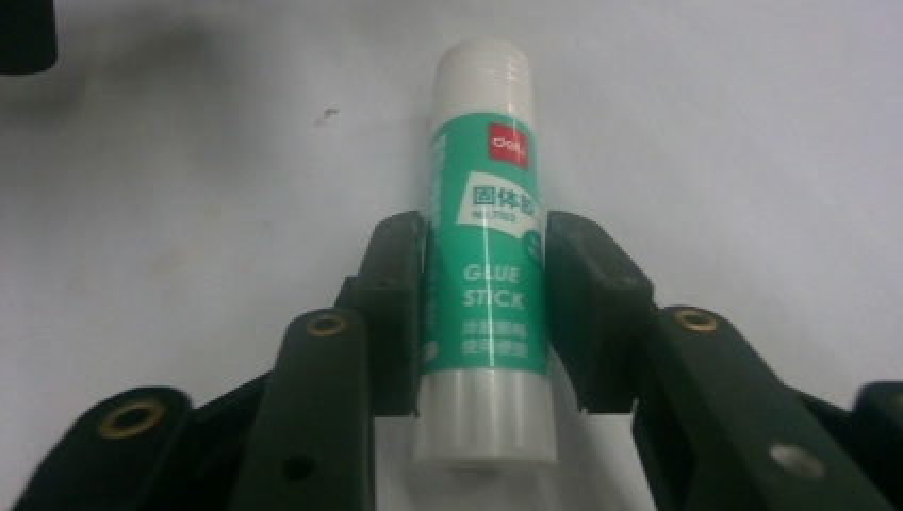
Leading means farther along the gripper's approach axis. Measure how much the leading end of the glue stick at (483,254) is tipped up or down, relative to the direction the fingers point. 46° up
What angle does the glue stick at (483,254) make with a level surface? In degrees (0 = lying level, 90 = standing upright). 2°
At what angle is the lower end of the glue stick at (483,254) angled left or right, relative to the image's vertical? 1° right
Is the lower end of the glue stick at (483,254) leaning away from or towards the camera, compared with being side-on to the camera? towards the camera
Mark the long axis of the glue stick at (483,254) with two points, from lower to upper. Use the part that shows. (485,468) and (481,41)
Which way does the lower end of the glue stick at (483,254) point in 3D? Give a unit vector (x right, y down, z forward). x=-0.02, y=0.90, z=-0.44
